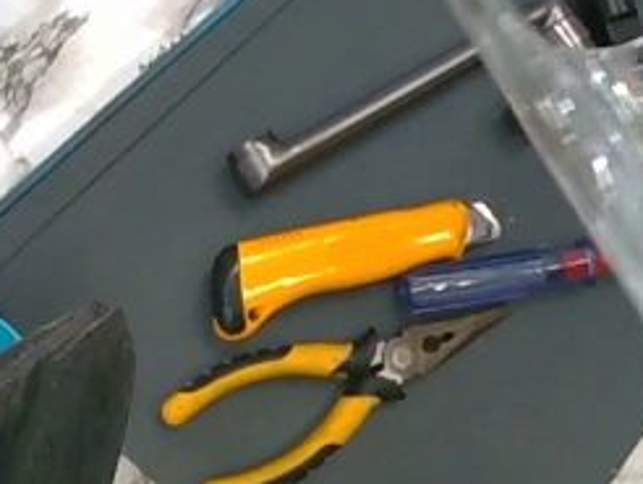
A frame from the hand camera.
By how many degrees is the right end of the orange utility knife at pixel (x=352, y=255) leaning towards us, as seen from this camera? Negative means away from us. -21
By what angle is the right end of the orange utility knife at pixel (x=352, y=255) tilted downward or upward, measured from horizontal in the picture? Up by 15°.
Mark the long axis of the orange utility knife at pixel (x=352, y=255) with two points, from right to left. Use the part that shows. (x=497, y=216) and (x=204, y=294)
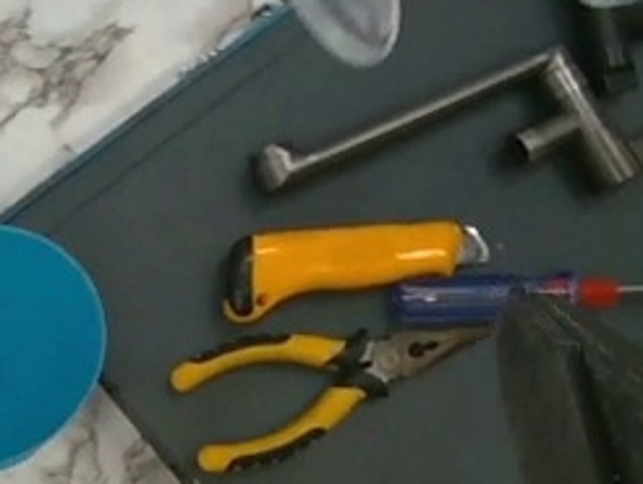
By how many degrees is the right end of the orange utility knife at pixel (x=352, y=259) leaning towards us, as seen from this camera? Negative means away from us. -25
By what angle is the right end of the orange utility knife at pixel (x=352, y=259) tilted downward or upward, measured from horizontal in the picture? Up by 7°.
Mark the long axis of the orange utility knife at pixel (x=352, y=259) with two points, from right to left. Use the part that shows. (x=486, y=241) and (x=220, y=276)
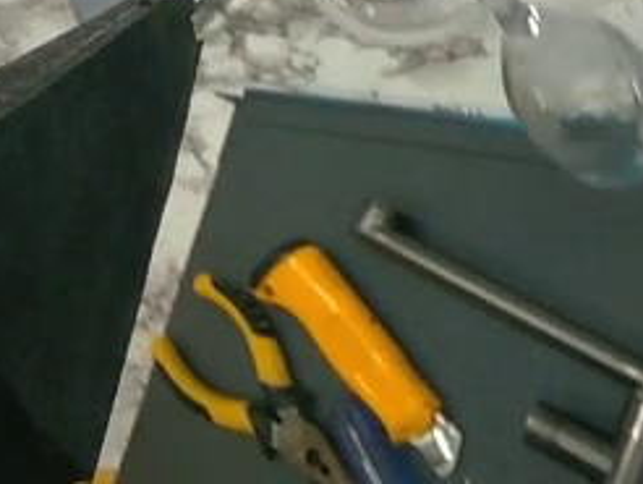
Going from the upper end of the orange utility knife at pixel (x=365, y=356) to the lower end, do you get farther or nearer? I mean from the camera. Nearer.
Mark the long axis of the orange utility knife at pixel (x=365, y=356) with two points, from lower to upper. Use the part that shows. (x=456, y=468) and (x=278, y=249)
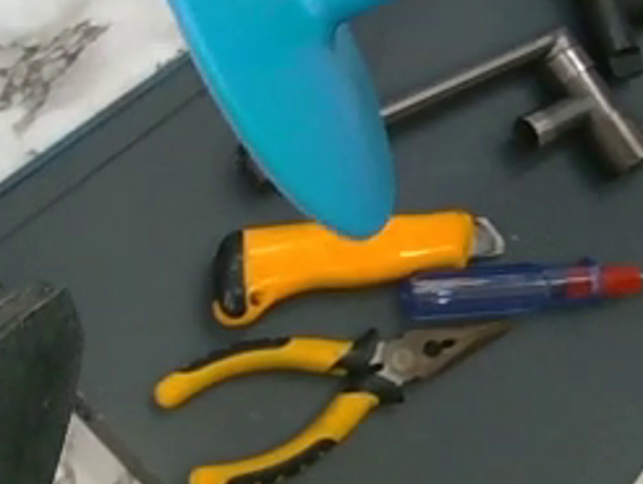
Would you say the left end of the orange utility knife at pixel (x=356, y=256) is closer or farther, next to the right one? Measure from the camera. Closer.
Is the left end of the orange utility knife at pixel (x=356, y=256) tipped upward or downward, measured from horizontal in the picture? Down.
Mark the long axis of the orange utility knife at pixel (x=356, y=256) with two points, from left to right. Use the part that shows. (x=208, y=281) and (x=501, y=231)
